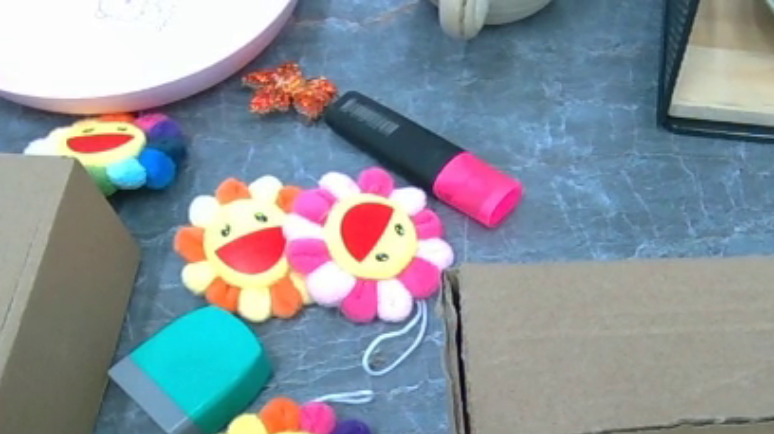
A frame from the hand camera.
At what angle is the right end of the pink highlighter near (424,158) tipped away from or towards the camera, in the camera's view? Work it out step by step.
Ends: right (513,211); left (330,102)
Axis, left to right (right, down, forward): [0.72, 0.44, -0.54]
Result: 33 degrees towards.
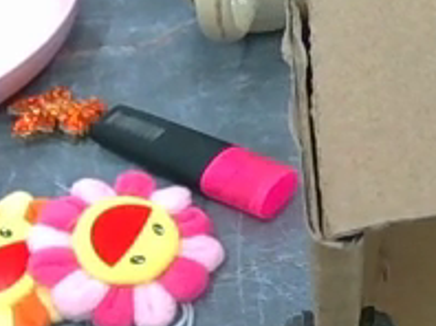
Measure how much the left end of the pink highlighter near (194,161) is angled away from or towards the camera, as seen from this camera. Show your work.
Ends: left (95,117); right (289,202)
Axis, right to left (right, down, forward): [-0.71, -0.31, 0.63]
Result: 41 degrees away.
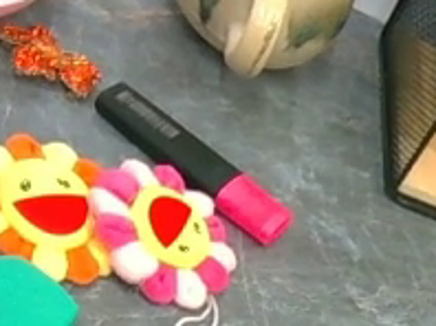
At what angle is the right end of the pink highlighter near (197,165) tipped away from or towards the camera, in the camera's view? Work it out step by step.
Ends: right (284,232); left (101,90)
Axis, left to right (right, down, forward): [0.77, 0.57, -0.29]
Result: 18 degrees towards.
